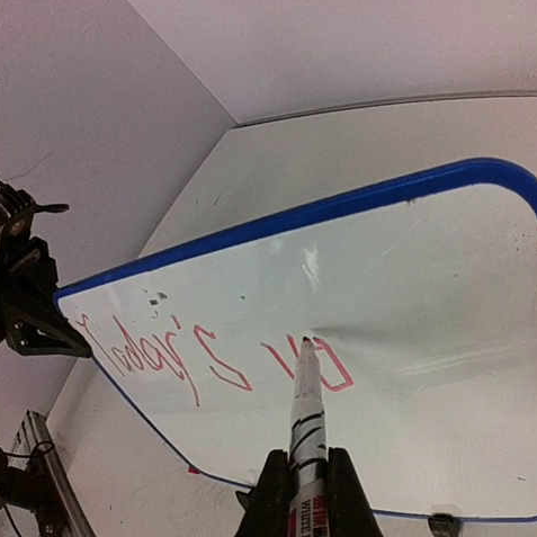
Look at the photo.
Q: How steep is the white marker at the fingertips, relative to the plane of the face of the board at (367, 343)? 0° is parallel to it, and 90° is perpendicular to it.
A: 61 degrees
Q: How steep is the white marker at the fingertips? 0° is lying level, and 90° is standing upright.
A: 28 degrees
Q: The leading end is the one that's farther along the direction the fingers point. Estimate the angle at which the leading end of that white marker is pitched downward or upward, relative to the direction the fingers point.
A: downward by 9 degrees
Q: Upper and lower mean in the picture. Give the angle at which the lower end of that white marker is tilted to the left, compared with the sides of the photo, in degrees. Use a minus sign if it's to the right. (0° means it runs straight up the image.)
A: 0
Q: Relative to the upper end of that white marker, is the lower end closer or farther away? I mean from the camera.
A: closer
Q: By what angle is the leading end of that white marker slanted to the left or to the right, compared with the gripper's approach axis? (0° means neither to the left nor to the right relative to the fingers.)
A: 0 degrees
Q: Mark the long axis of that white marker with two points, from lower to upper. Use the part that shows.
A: (307, 536) and (308, 338)
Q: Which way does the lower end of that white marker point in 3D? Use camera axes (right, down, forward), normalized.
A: [-0.10, 0.31, -0.95]
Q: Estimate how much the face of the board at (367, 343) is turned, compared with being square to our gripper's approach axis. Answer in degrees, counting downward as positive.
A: 9
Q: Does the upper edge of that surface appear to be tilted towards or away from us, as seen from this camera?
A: towards us
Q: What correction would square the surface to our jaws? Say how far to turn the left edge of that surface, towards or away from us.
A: turn it towards us by 23 degrees
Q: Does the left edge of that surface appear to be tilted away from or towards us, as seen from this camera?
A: away from us
